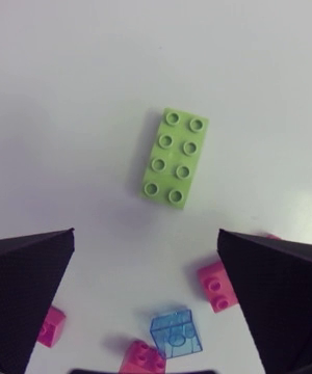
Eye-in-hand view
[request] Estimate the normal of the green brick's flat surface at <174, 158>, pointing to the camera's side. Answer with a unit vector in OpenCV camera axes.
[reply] [-0.08, -0.01, -1.00]
